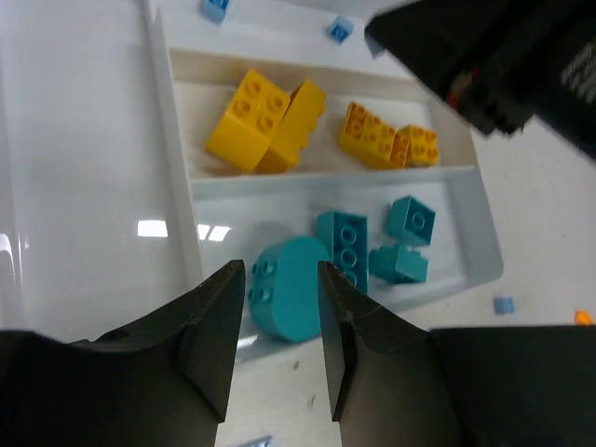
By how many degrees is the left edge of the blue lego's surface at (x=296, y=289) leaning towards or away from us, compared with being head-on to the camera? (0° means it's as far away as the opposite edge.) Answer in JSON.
{"direction": "towards", "degrees": 28}
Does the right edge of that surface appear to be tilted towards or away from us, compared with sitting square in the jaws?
Away
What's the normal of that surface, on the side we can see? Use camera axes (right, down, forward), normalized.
(0.47, -0.20, -0.86)
